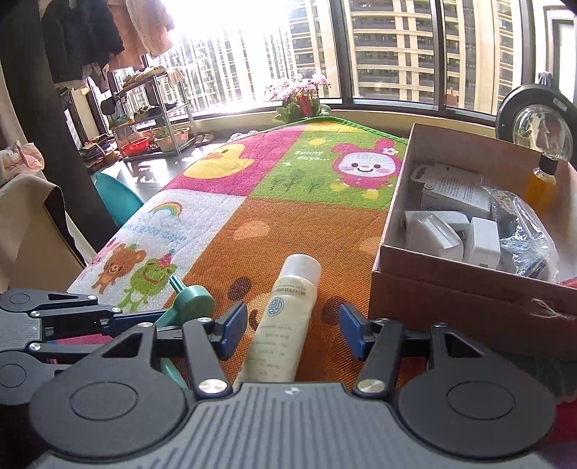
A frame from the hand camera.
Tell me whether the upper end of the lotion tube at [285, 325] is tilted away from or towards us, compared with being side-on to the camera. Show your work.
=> Ends: upper [309, 256]; lower [260, 393]
Axis, lower to upper (right, down, forward): (0.30, -0.68, 0.67)
Result: Away.
